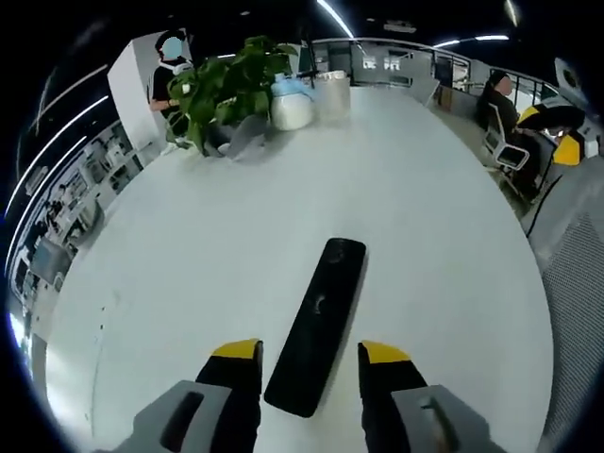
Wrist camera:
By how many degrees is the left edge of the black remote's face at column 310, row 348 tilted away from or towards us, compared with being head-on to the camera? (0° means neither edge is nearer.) Away by 8°.
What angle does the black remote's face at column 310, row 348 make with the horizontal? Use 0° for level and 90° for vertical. 1°.
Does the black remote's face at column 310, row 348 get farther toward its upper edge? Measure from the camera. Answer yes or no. Yes.
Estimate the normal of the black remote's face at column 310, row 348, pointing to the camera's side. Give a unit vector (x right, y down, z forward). [-0.16, -0.70, -0.70]
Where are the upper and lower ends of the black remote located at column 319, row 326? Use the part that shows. column 347, row 238 and column 286, row 411
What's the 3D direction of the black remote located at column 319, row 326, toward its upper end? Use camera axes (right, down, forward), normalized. [0.35, -0.71, 0.61]
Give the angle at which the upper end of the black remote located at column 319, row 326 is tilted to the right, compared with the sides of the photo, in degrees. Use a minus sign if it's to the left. 19
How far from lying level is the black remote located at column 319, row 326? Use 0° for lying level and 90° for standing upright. 0°.
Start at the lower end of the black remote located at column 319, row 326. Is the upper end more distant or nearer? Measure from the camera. More distant.
